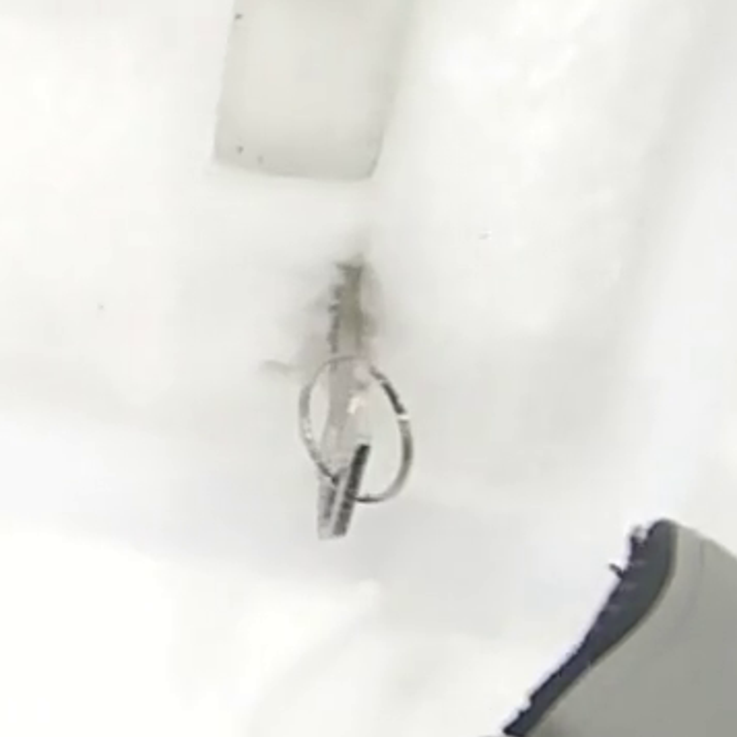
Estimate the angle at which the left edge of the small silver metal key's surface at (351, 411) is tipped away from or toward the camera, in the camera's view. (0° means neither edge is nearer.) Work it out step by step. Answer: Normal (right, down, forward): (0.03, 0.26, -0.97)
Result: toward by 1 degree
